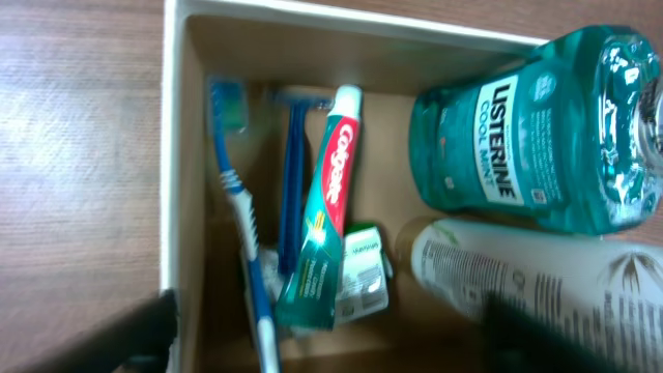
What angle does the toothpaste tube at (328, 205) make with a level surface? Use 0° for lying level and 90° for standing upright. 10 degrees.
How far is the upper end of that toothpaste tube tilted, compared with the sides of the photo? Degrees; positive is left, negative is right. -10
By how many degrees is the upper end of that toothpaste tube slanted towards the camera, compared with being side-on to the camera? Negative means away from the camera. -9
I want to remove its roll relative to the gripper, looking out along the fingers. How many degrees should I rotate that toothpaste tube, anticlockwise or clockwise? Turn it 12 degrees anticlockwise.
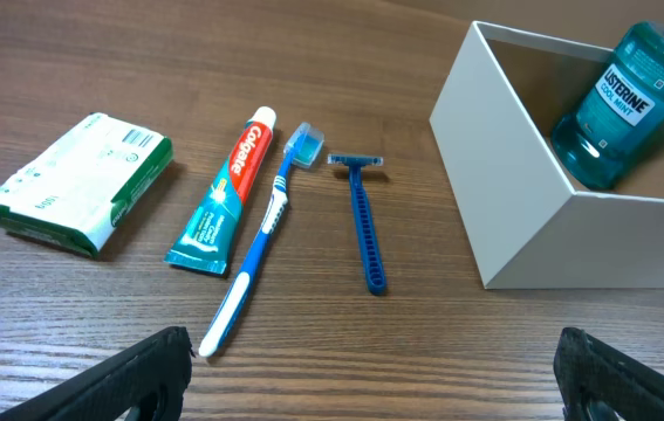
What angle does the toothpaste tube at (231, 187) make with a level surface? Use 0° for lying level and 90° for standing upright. 6 degrees.
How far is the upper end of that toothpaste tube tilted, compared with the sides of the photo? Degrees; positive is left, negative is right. -26
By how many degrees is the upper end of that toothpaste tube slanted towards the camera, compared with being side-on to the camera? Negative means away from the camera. -33
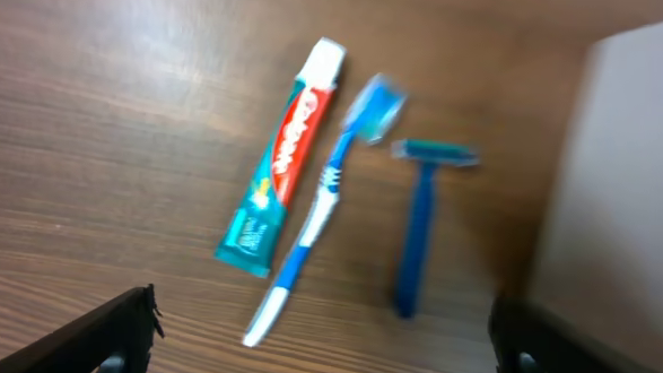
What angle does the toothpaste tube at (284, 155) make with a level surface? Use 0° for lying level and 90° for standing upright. 5 degrees.
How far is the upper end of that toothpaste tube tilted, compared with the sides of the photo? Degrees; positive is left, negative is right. -22
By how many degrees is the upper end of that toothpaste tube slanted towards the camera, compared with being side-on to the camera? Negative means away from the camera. 15
